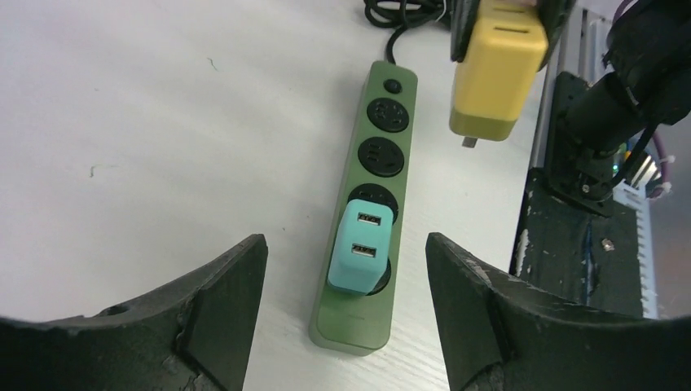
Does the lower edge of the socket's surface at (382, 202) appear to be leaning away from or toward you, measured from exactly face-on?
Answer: toward
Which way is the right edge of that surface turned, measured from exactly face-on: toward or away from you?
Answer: away
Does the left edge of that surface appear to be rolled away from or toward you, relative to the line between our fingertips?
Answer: toward
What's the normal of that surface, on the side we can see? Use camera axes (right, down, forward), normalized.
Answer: (0.19, -0.49, -0.85)
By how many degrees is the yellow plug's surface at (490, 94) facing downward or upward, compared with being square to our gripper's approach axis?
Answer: up by 2°
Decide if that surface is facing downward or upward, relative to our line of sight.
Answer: down
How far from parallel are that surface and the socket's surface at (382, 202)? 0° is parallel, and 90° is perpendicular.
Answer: 81°
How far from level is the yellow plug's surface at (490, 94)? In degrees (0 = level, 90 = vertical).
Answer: 81°
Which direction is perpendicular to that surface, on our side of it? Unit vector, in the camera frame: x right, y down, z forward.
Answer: (-0.22, 0.73, -0.65)
